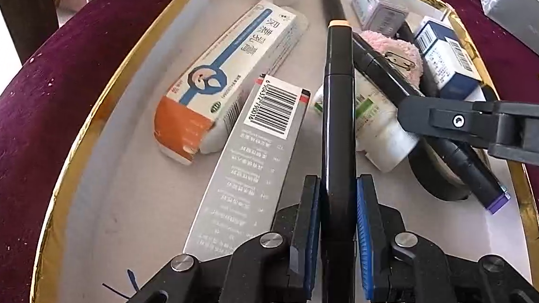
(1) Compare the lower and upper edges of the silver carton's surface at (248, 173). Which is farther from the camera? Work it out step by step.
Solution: Normal (right, down, forward): (0.21, -0.48, -0.85)
Result: upper
